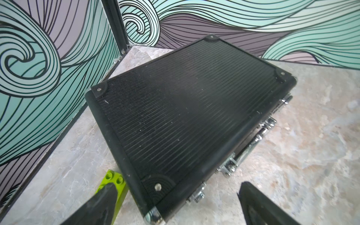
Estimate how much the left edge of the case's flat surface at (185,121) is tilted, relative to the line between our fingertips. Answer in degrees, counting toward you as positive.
1
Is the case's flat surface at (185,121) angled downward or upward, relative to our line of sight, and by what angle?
upward by 32°
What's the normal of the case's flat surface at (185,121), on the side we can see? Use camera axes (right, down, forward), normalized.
(0.03, -0.58, -0.81)
